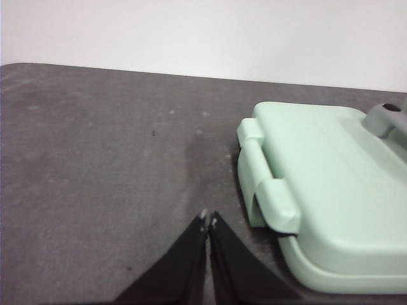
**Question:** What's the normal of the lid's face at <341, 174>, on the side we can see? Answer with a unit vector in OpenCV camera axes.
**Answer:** (0.07, -0.82, -0.57)

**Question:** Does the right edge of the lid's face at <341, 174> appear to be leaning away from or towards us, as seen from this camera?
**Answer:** away from us

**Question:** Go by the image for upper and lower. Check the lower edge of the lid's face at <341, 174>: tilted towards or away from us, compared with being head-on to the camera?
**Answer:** towards us

